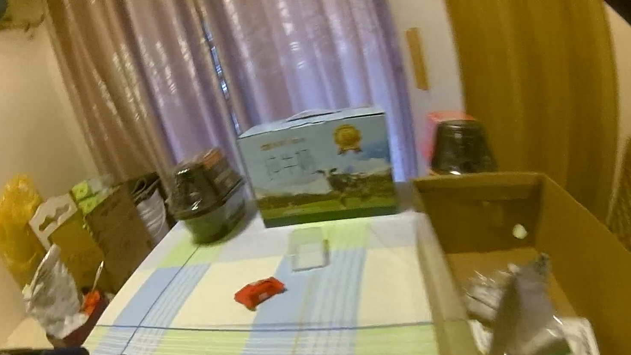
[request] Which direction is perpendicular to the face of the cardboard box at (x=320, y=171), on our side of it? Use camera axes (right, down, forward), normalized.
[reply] x=-0.13, y=0.35, z=-0.93
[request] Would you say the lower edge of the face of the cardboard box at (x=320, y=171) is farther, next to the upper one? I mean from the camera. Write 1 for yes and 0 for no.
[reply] 1
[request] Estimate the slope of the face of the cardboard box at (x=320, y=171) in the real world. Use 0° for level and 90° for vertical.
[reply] 90°
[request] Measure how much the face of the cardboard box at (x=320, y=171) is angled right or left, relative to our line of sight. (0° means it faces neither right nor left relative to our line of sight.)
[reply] 7° left
